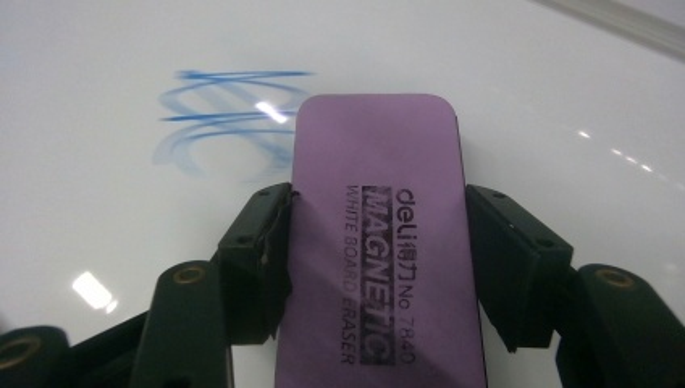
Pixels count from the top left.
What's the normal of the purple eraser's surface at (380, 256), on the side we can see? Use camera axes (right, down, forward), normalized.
x=-0.06, y=-0.31, z=-0.95
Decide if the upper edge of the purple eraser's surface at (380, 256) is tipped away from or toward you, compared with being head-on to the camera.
Away.
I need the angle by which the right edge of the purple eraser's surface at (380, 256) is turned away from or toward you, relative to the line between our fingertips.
Toward by 4°.
